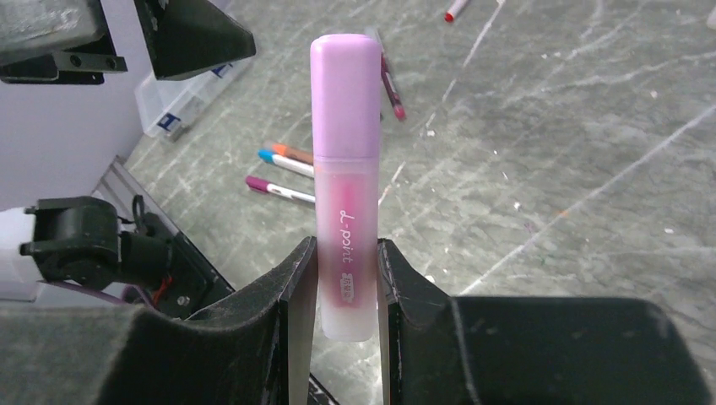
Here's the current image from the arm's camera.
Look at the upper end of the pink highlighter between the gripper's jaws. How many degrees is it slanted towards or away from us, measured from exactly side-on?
16° towards.

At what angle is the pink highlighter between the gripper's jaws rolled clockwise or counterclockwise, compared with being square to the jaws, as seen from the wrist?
0°.

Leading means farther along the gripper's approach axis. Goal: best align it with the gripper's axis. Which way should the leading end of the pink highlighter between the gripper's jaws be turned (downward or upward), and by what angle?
Turn it 55° down.

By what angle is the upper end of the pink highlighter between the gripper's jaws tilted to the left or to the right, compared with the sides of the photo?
1° left.

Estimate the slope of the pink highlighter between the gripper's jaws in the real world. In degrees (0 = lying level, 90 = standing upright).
32°.

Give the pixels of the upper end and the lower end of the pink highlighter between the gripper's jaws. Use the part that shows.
(345, 34) and (350, 341)

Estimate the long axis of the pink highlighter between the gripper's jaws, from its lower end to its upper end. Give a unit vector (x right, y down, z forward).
x=-0.01, y=-0.96, z=-0.27

